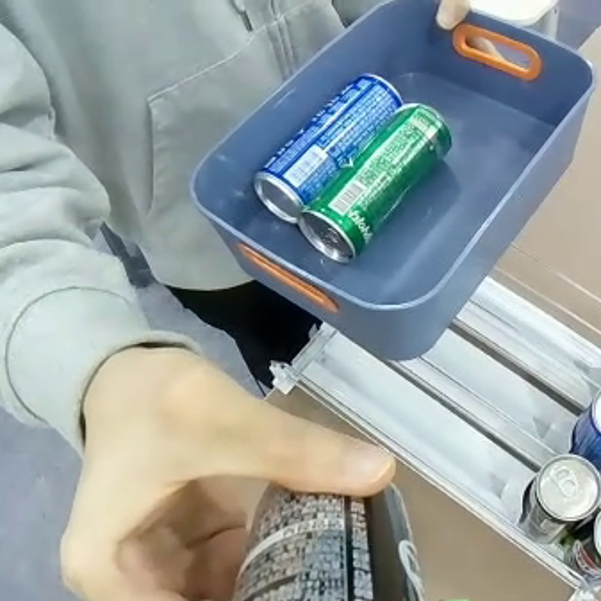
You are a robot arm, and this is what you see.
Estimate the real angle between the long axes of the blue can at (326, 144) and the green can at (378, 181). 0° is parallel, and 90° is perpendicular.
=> 2°
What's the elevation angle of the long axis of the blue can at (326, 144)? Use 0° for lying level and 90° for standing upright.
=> 0°
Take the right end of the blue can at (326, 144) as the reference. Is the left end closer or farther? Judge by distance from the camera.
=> closer
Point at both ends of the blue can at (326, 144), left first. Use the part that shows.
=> (265, 205) and (389, 84)
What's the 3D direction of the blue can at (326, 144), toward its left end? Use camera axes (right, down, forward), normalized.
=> (-0.63, 0.72, -0.28)
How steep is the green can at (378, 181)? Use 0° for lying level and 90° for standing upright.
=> 1°
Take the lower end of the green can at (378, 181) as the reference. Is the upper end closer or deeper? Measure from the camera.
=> deeper
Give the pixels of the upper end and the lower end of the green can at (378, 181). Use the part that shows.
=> (440, 115) and (317, 249)
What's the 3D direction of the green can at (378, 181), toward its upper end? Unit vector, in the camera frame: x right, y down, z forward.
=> (0.61, -0.73, 0.30)
